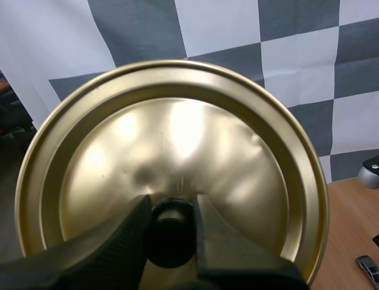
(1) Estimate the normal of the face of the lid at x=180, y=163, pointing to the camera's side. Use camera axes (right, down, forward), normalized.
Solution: [-0.05, 0.00, -1.00]
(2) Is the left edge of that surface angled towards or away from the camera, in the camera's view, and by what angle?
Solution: Away from the camera by 5 degrees.
